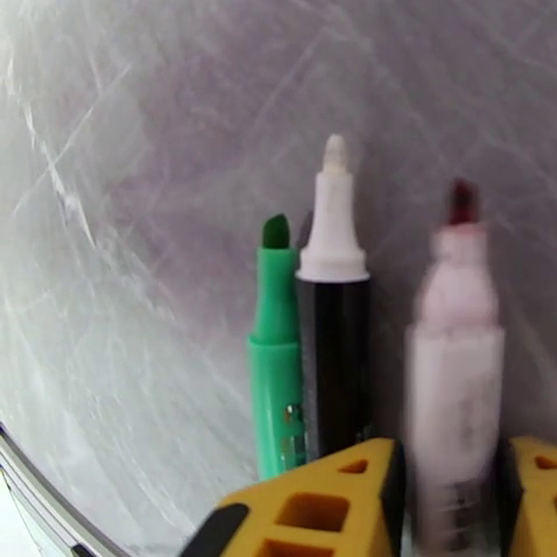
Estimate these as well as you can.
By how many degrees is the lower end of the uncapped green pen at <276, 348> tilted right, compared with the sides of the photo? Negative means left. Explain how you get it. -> Ends: lower <282, 480>; upper <281, 214>
Result: 0
